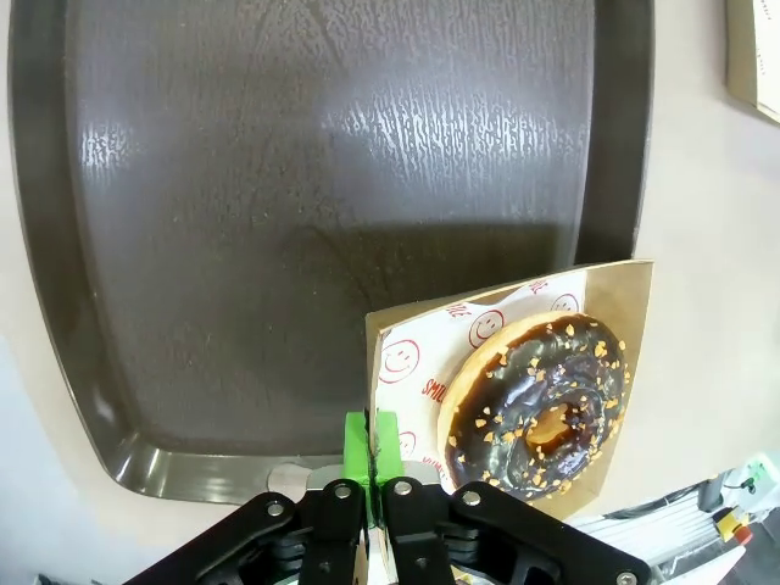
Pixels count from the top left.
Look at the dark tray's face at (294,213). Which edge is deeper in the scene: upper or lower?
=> lower
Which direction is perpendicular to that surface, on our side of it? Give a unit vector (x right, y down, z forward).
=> (0.10, 0.39, -0.91)
